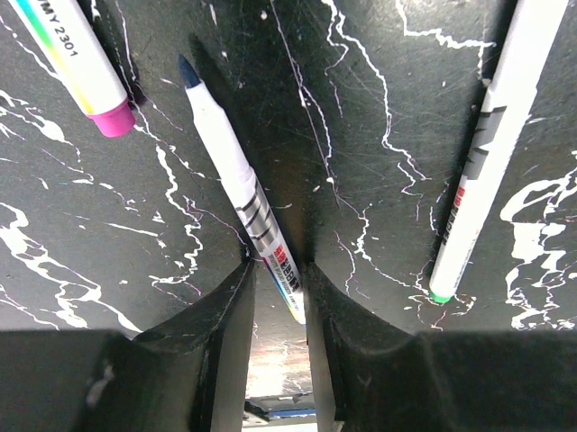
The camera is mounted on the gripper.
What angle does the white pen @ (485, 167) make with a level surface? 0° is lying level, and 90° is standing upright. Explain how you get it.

Ends: upper (542, 0); lower (439, 302)
Axis, lower to upper (right, down, forward): [-0.15, -0.66, -0.73]
Up: [0.01, 0.76, -0.65]
Result: 2 deg

